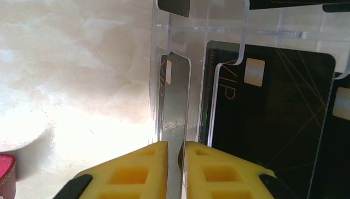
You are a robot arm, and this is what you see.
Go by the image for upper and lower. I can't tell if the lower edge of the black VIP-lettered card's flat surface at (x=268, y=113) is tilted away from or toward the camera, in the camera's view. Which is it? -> away from the camera
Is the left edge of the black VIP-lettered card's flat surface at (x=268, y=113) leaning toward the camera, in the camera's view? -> no
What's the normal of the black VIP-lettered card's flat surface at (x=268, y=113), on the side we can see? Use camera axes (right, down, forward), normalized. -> x=-0.77, y=0.12, z=-0.63
